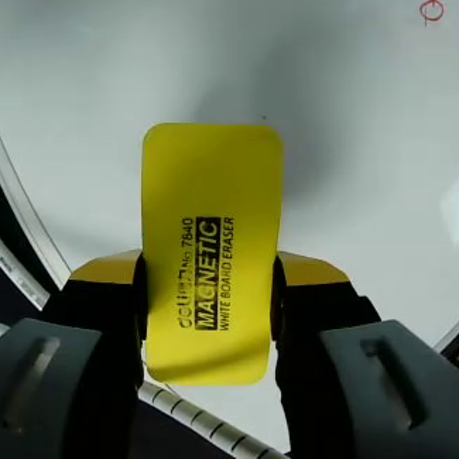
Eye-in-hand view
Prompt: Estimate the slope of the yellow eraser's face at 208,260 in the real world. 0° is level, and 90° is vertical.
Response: 1 degree

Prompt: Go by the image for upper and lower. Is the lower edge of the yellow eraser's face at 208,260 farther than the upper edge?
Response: yes

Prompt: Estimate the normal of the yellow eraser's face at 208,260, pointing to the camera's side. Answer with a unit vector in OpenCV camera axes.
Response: x=0.07, y=0.22, z=-0.97

